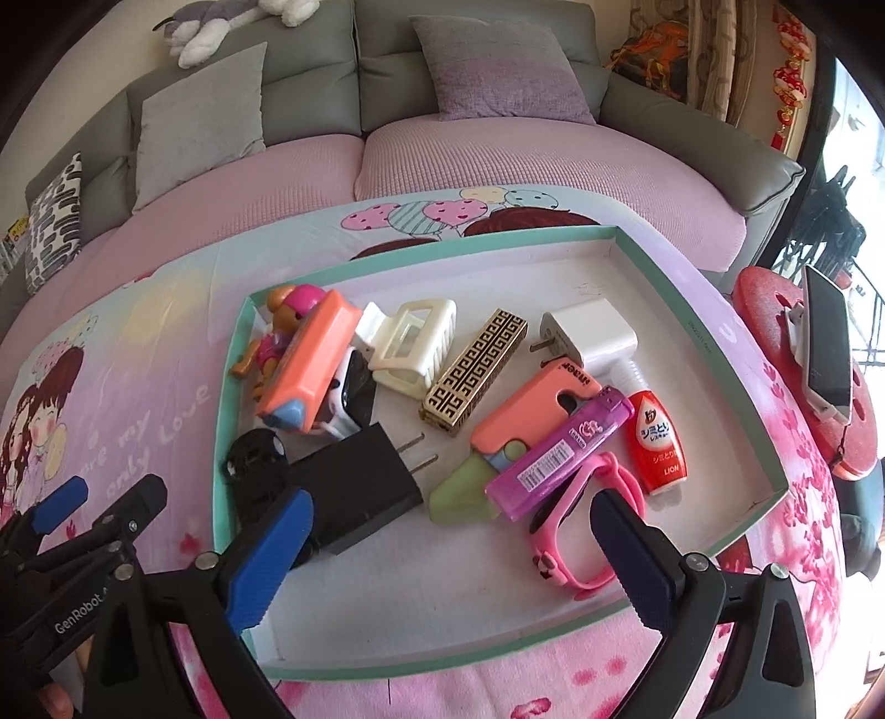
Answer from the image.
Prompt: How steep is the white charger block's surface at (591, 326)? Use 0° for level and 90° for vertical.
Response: 2 degrees

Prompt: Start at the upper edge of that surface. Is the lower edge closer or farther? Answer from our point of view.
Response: closer

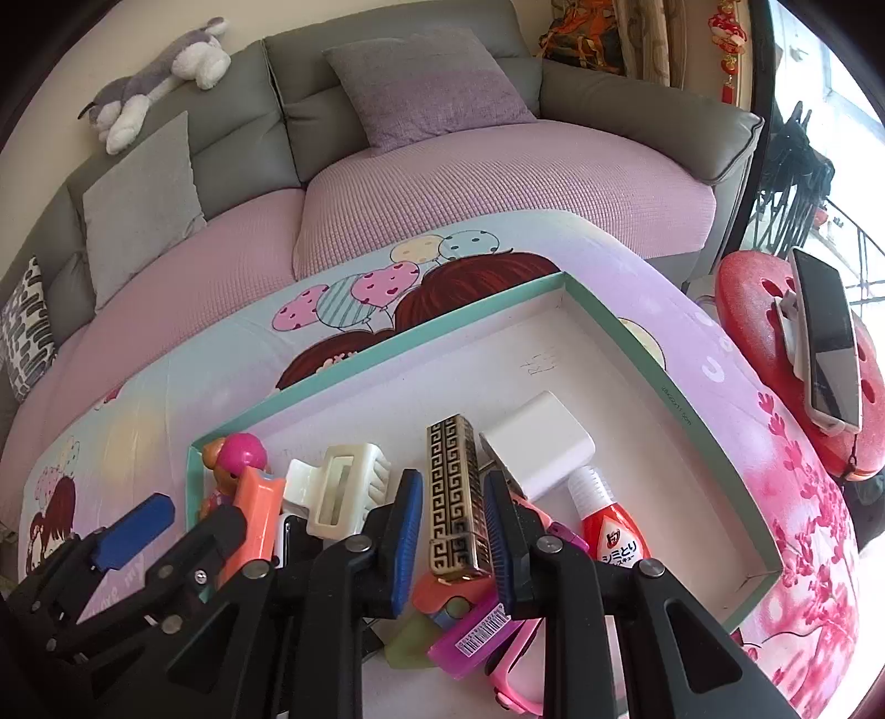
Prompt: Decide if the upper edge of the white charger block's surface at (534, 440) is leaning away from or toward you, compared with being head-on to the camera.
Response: away

